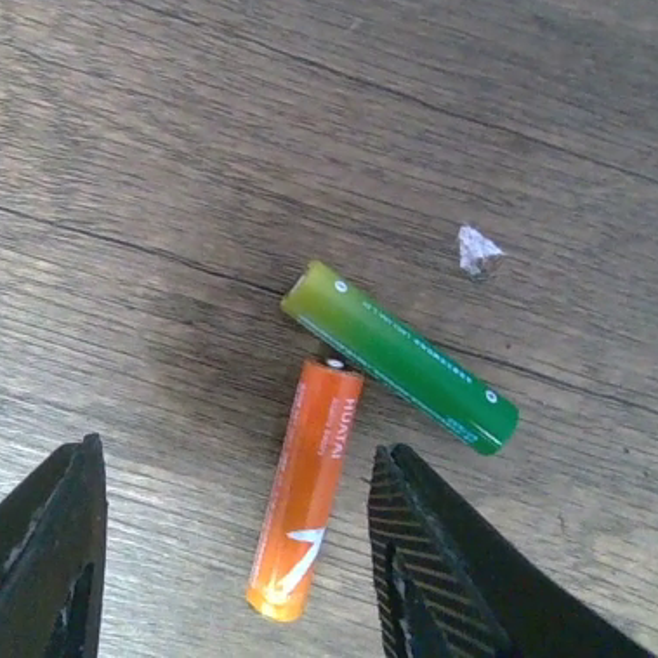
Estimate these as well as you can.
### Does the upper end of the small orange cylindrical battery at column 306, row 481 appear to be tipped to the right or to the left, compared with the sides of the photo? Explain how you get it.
Ends: upper column 339, row 358; lower column 269, row 617
Result: right

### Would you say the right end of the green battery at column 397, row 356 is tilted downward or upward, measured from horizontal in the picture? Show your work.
Ends: right column 510, row 436; left column 294, row 283
Result: down

